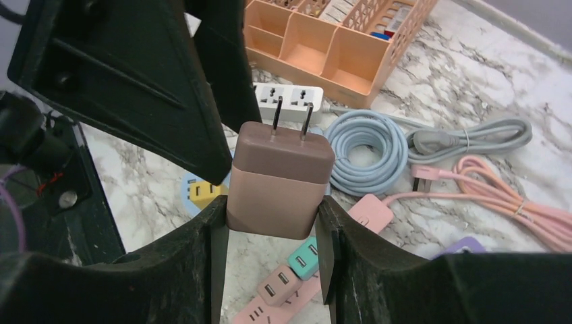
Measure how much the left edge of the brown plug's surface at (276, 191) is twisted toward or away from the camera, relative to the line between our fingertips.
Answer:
toward by 2 deg
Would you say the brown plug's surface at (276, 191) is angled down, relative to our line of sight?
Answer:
yes
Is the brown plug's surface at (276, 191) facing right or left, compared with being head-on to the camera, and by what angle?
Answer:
right by 1 deg
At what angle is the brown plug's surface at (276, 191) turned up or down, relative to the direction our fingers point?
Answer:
up by 24 deg
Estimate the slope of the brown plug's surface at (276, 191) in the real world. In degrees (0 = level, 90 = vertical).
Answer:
54 deg
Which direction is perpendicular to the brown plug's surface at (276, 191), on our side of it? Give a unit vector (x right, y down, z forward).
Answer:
x=0.04, y=0.44, z=-0.90
